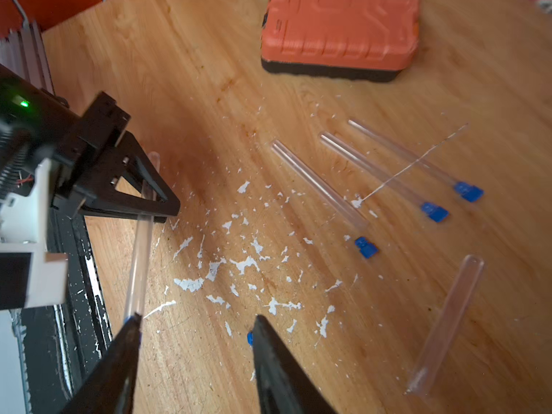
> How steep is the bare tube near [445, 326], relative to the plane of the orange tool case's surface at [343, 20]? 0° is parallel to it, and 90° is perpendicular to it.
1°
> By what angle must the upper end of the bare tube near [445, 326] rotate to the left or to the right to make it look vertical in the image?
Turn it left by 24°
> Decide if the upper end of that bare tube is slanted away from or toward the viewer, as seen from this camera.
Away
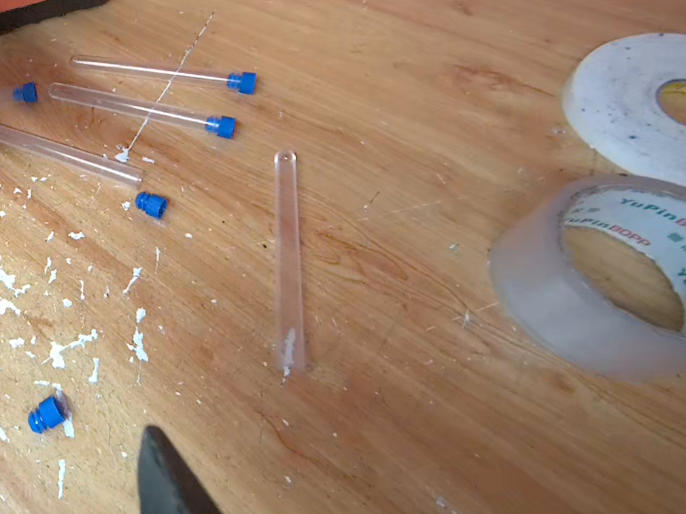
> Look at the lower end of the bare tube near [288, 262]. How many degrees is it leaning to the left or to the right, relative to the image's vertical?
Right by 2°
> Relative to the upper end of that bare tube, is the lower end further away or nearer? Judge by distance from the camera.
Nearer
